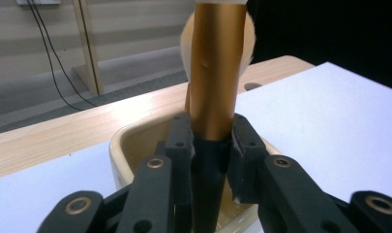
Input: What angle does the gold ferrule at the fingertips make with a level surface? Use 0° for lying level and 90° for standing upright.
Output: 69°.
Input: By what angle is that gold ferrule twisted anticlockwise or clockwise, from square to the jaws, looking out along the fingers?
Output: Clockwise by 2°.
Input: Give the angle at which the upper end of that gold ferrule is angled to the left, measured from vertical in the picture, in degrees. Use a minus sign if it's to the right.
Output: -4
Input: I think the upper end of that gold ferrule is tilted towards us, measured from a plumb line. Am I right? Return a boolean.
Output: False
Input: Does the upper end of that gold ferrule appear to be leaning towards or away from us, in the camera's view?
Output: Towards.
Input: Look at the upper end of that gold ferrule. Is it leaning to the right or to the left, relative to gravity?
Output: Left.
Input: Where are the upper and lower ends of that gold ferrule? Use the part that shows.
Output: (219, 3) and (209, 139)
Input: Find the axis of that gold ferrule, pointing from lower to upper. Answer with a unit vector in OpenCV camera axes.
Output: x=0.05, y=-0.94, z=-0.33
